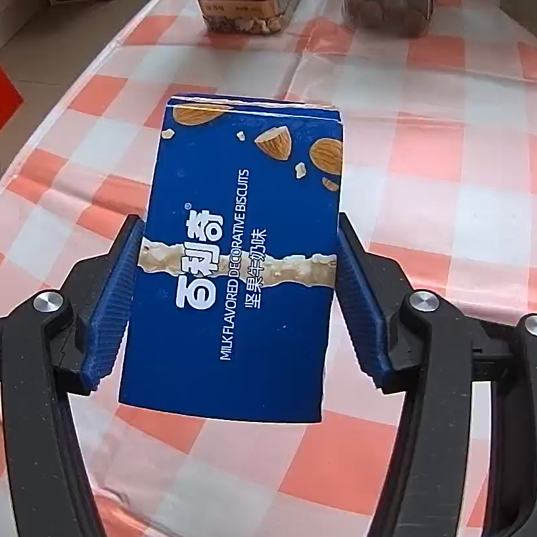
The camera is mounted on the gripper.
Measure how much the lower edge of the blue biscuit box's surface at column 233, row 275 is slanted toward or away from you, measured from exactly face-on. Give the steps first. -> Normal (right, down, forward): x=0.05, y=-0.06, z=-1.00
Result: toward by 3 degrees
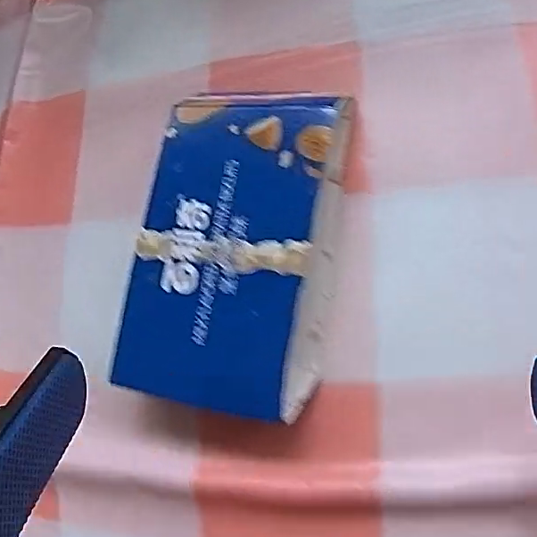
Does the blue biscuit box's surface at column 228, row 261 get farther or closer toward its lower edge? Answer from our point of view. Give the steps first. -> Normal (right, down, forward): x=-0.30, y=-0.23, z=-0.93
Result: closer
